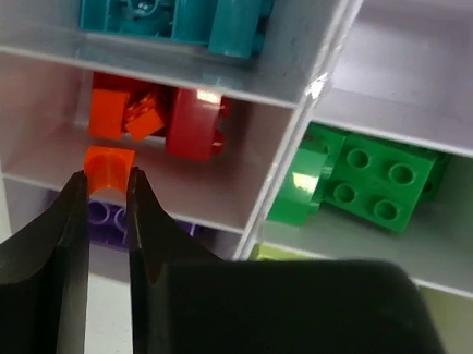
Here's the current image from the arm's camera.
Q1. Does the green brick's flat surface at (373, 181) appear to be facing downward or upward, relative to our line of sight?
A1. Down

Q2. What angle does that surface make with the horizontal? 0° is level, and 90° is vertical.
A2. 26 degrees

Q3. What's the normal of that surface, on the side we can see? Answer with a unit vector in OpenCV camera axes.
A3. x=-0.36, y=0.17, z=-0.92

